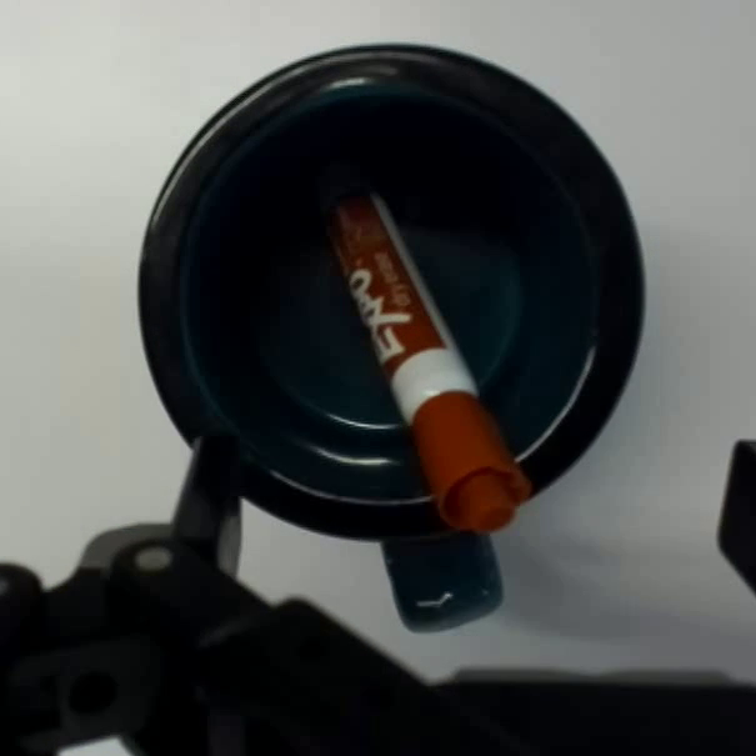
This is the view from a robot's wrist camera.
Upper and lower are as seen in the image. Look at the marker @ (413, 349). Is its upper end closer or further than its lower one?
Further

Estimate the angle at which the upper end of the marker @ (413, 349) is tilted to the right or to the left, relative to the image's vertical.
25 degrees left

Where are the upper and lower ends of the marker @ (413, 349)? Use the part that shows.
(331, 171) and (497, 529)

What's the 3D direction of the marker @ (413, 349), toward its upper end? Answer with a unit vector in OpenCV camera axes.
[-0.28, -0.68, 0.68]

